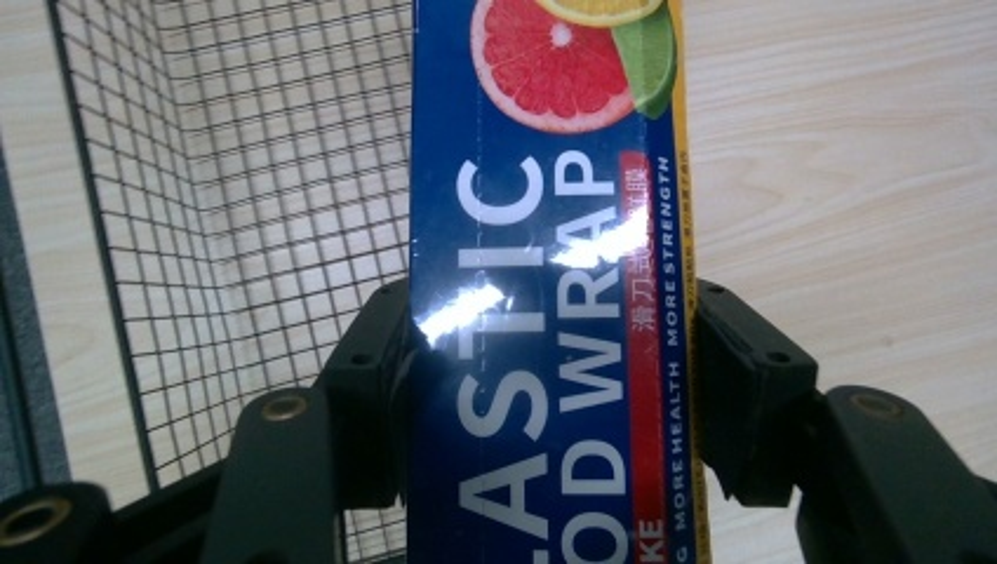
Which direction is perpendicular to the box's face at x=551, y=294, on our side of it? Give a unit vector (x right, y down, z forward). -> (-0.01, -0.14, -0.99)
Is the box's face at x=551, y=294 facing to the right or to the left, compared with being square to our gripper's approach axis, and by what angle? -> To the left by 1°.
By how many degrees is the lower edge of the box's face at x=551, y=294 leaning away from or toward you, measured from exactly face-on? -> Toward me by 7°.
